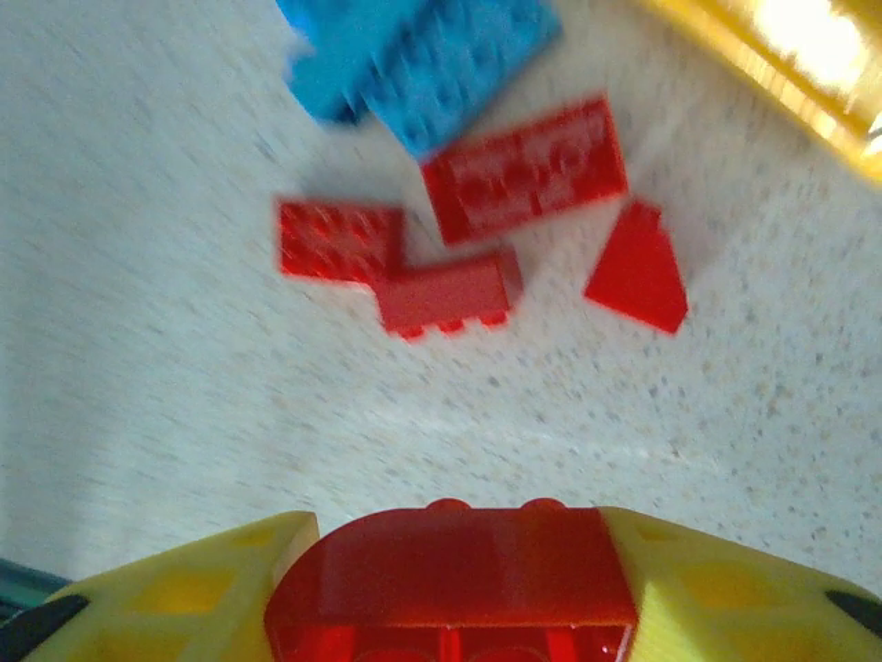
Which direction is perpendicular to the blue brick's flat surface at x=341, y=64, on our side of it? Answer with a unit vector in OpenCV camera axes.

x=-0.29, y=0.28, z=-0.91

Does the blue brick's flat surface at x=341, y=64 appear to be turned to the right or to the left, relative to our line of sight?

To the left.

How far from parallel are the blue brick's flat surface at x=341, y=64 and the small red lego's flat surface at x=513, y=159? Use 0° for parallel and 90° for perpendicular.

3 degrees.

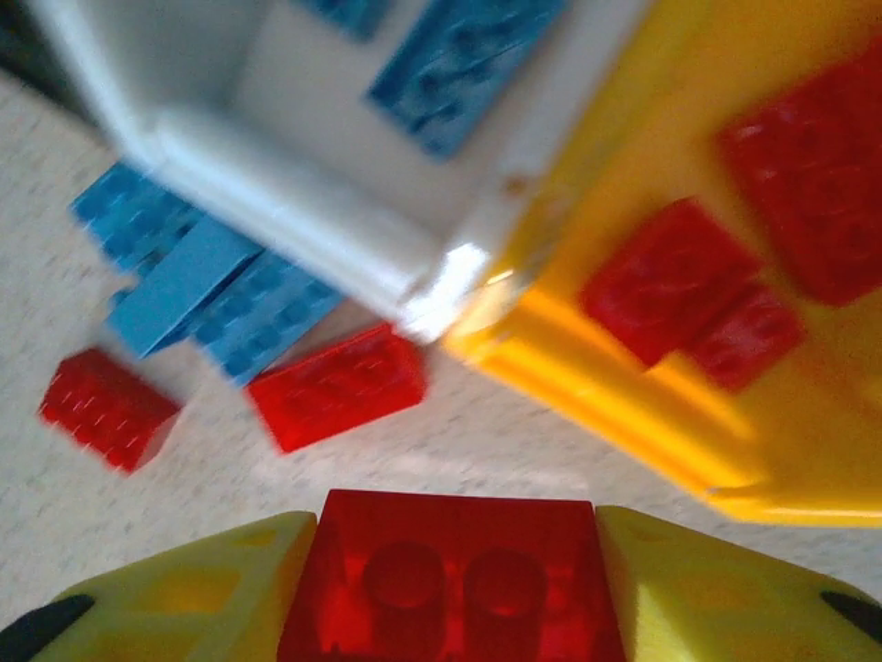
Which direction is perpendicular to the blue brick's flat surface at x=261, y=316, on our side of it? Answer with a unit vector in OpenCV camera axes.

x=-0.13, y=0.34, z=-0.93

